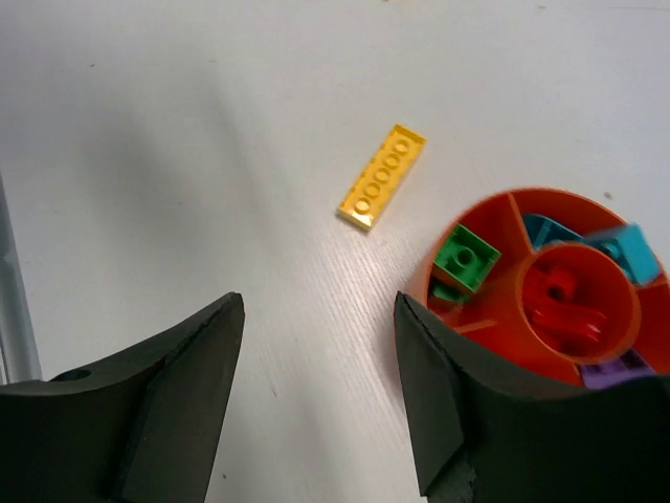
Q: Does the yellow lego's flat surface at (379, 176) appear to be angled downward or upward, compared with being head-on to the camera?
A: up
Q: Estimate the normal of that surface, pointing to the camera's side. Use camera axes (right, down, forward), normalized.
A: x=0.06, y=-0.29, z=-0.96
